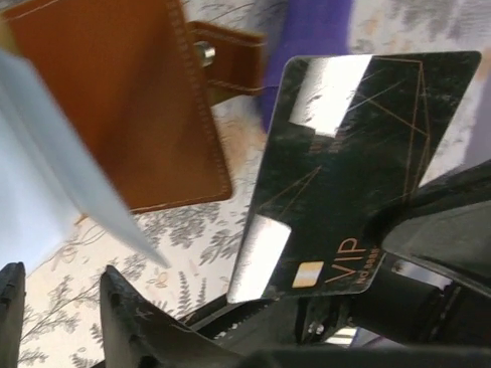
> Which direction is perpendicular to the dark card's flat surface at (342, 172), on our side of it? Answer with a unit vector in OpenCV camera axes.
[0.41, 0.49, -0.77]
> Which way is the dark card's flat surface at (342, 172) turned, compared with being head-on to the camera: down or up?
down
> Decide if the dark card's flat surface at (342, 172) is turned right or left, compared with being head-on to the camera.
right
